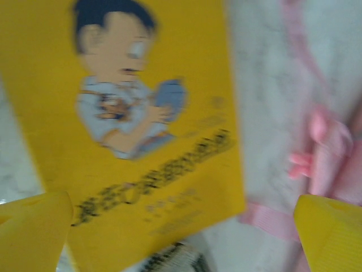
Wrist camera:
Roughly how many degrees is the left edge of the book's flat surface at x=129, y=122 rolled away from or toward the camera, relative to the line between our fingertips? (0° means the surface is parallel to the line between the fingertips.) toward by 26°
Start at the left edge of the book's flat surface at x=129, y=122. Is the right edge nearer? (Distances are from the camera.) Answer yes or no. no
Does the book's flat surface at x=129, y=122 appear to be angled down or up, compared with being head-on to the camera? down
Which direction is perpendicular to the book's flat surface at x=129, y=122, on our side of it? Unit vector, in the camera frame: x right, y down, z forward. x=0.43, y=0.21, z=-0.88
